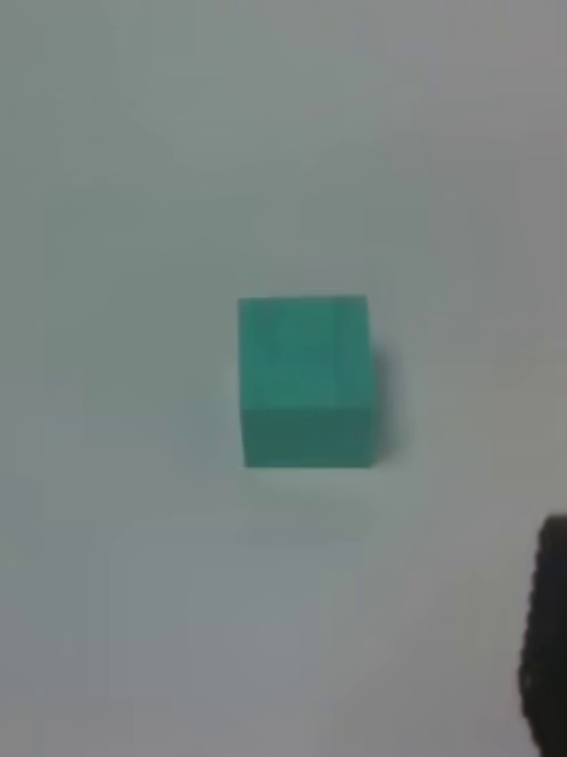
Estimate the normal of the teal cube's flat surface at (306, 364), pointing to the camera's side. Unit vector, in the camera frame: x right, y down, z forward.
x=-0.01, y=-0.54, z=-0.84
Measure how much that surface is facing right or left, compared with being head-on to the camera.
0 degrees.
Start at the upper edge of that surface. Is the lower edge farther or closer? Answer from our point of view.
Closer.
